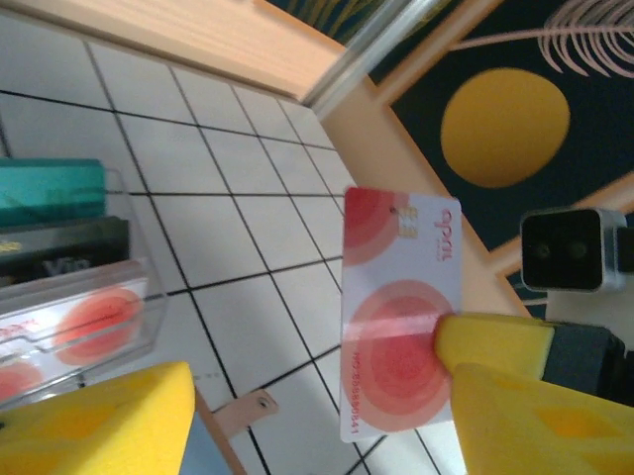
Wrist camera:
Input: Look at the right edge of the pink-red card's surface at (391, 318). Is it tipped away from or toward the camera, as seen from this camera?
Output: Away
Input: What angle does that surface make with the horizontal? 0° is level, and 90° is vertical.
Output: 38°
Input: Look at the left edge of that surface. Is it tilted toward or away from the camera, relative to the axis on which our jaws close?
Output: Toward
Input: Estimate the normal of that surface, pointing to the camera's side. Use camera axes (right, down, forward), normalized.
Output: x=0.40, y=-0.05, z=-0.92
